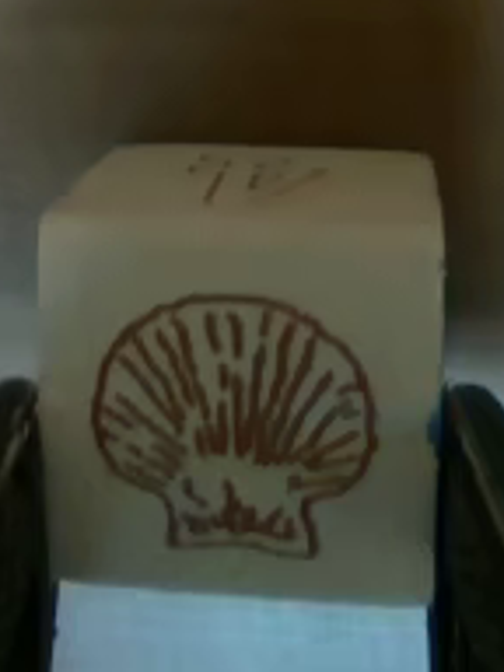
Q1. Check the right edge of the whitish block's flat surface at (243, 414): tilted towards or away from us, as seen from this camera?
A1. Towards.

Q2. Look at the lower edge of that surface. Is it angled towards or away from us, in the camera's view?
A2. Away.

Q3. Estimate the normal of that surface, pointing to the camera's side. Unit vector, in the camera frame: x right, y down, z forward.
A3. x=-0.13, y=0.28, z=-0.95

